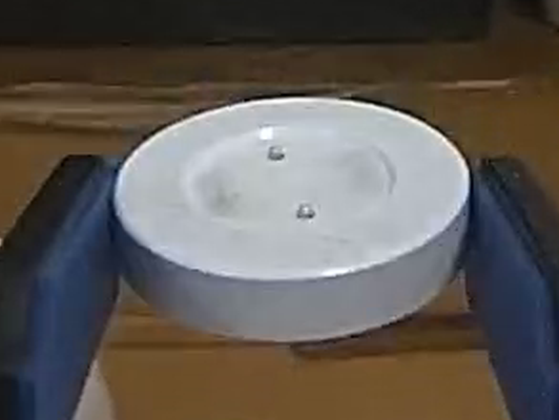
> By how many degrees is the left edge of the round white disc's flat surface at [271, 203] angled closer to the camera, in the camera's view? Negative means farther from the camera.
0
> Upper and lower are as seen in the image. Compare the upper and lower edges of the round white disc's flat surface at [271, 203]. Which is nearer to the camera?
The lower edge
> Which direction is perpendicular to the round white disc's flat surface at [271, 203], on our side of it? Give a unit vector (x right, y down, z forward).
x=0.00, y=-0.78, z=-0.62
